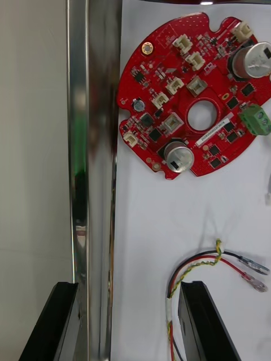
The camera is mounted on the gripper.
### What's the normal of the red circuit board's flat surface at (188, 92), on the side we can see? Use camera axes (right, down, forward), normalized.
x=0.03, y=0.40, z=-0.92

